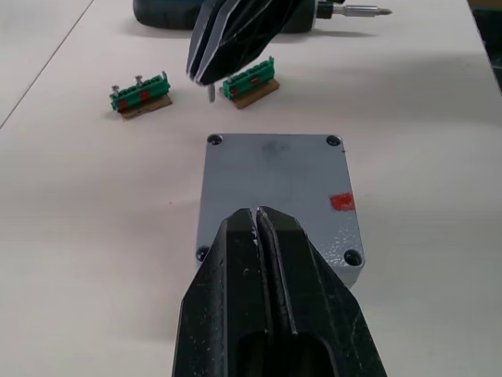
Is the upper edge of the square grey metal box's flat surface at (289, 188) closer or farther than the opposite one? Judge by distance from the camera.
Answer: farther
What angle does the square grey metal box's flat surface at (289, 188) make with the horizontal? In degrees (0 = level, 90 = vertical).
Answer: 1°
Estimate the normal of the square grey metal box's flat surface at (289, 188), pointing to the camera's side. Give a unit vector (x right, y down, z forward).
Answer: [0.03, -0.59, -0.81]
